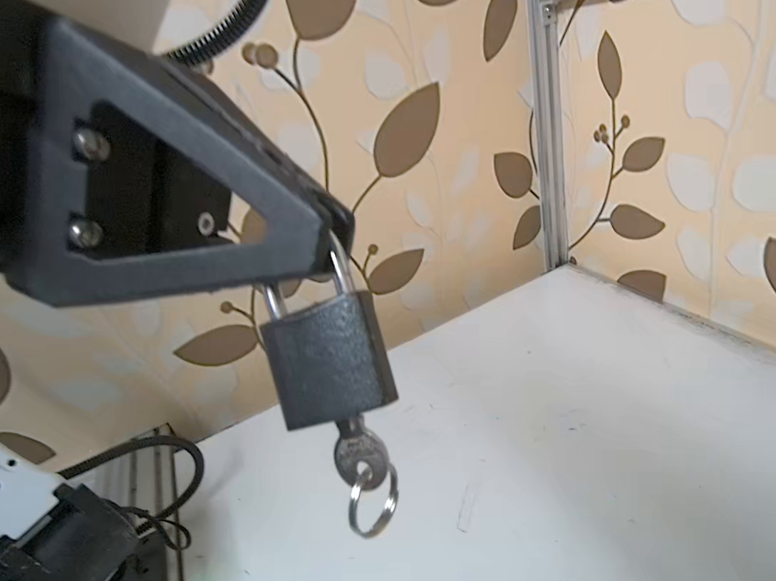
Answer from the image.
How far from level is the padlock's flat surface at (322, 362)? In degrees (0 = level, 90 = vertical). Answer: 65 deg.
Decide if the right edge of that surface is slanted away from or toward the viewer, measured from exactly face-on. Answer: Toward the viewer.
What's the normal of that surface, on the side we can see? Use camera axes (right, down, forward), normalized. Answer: x=-0.34, y=0.05, z=-0.94
